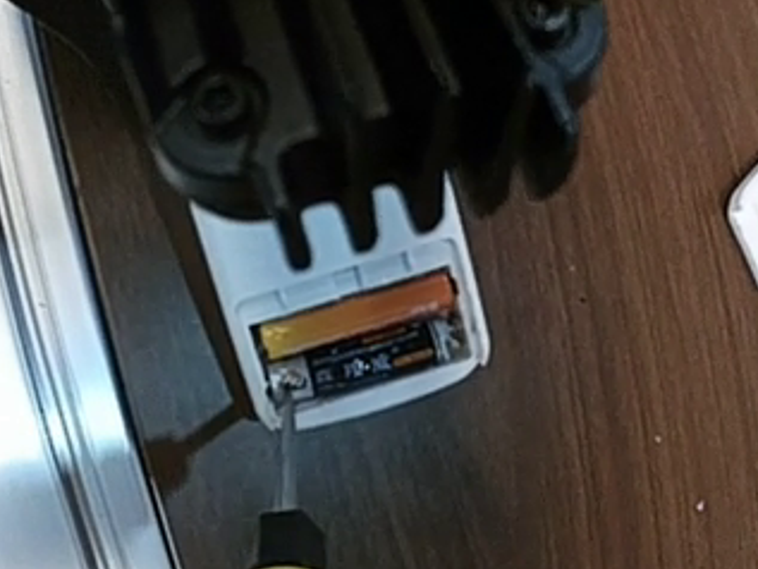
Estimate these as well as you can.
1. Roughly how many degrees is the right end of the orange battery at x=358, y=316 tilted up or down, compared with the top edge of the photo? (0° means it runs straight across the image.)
Up by 16°.
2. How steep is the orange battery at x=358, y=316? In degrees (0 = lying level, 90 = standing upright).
16°.
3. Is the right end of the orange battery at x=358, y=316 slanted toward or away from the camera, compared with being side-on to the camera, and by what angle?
Away by 4°.
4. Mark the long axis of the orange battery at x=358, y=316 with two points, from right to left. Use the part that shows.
x=455, y=287 and x=261, y=344
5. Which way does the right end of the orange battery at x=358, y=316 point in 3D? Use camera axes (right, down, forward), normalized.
x=0.96, y=-0.28, z=0.10
